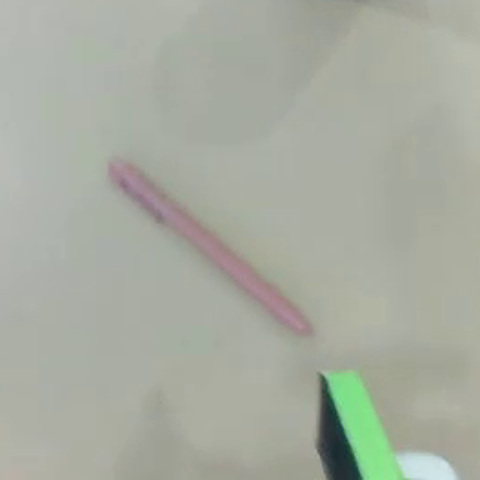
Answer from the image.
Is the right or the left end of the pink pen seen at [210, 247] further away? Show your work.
Ends: right [310, 333]; left [110, 162]
Axis, left to right (right, down, forward): [0.73, 0.60, -0.32]
Result: The left end

